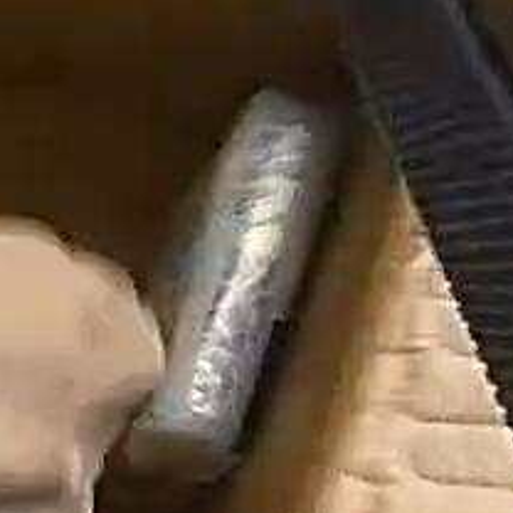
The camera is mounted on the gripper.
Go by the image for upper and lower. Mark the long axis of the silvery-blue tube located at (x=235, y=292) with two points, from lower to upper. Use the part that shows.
(x=171, y=488) and (x=292, y=92)
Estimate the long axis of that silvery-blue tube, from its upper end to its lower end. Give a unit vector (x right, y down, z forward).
[-0.23, 0.88, -0.43]
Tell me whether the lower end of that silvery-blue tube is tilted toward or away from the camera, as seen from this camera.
Toward the camera
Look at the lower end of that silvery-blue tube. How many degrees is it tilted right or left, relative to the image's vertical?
17° left
